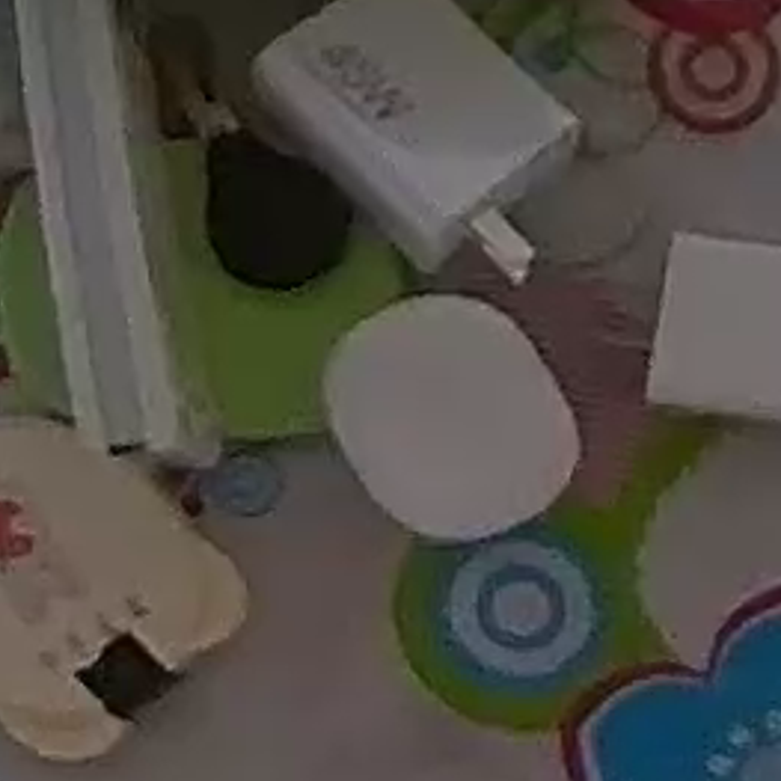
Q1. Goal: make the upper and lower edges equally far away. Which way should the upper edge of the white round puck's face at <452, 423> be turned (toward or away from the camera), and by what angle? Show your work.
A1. Normal (right, down, forward): x=0.01, y=0.03, z=-1.00
Result: turn it 3 degrees away from the camera

